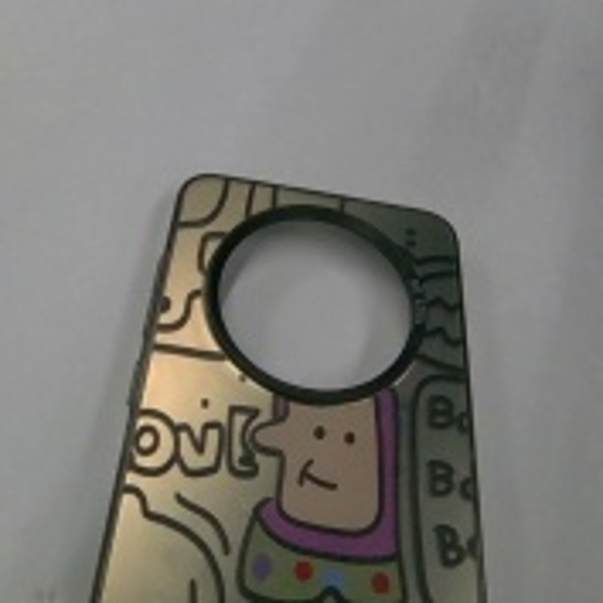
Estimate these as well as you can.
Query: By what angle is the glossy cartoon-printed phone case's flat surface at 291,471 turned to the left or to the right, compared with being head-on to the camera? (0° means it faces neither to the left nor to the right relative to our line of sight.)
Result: right by 10 degrees
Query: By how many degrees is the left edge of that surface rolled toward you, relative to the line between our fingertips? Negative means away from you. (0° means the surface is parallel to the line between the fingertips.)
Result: 7
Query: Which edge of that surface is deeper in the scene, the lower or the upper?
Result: upper
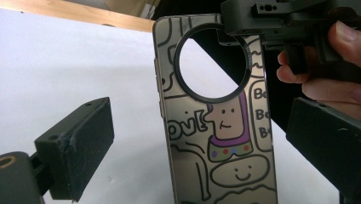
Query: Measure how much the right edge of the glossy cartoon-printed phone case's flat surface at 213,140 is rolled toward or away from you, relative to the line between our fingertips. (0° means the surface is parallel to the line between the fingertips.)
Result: away by 7 degrees
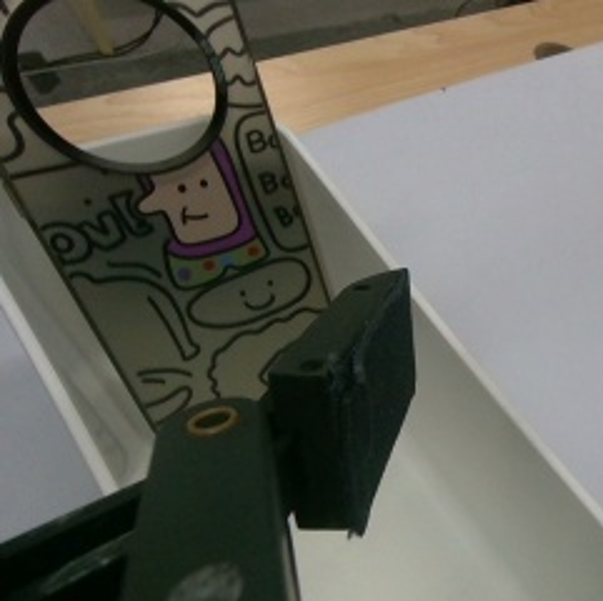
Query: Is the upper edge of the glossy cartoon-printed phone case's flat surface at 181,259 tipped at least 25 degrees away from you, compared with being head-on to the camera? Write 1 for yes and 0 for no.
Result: 0
